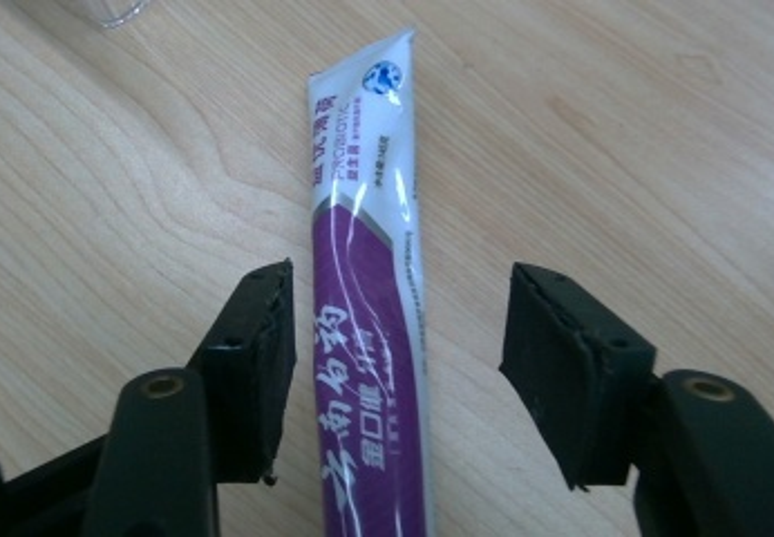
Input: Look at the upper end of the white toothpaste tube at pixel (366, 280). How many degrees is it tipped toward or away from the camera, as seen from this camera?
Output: 13 deg away
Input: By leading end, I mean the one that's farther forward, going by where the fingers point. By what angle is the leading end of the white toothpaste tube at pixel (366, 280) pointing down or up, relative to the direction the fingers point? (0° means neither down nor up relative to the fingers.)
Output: 60 deg up
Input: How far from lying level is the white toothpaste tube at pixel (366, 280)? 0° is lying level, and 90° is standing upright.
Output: 3 deg
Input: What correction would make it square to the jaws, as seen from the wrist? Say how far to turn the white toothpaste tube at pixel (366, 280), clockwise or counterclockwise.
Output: turn it 3 deg clockwise
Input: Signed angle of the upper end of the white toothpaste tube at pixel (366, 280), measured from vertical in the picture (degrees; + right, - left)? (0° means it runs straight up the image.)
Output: -2
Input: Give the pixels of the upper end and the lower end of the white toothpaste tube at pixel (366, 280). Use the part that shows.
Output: (355, 31) and (377, 535)
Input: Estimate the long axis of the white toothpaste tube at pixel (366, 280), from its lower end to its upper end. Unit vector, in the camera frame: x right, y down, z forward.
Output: x=-0.05, y=-0.98, z=0.20
